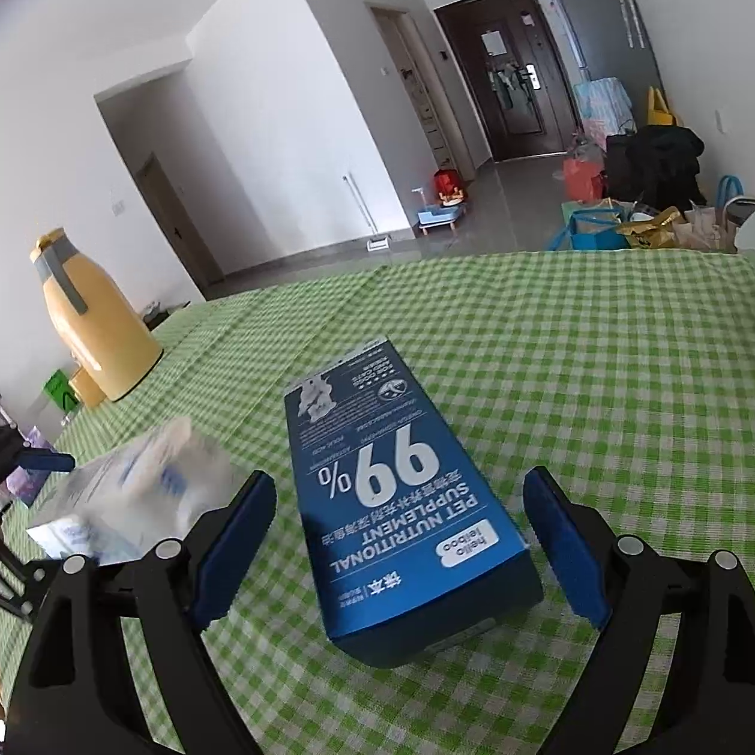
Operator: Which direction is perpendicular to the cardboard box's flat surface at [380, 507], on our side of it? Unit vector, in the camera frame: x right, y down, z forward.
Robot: x=-0.39, y=-0.73, z=-0.56
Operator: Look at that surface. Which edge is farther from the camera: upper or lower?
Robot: upper
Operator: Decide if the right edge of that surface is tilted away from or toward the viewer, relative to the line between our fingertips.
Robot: toward
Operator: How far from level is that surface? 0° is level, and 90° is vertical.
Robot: 1 degree
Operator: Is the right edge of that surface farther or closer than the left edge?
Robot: closer
